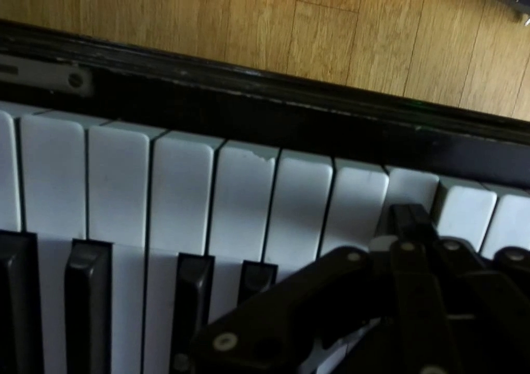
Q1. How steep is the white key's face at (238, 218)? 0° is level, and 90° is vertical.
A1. 0°.

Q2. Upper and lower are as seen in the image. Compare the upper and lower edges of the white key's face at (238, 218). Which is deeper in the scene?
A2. Lower.

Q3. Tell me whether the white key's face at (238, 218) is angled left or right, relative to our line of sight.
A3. Left.

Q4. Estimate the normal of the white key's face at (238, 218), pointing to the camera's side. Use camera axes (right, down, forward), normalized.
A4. (-0.10, 0.30, -0.95)

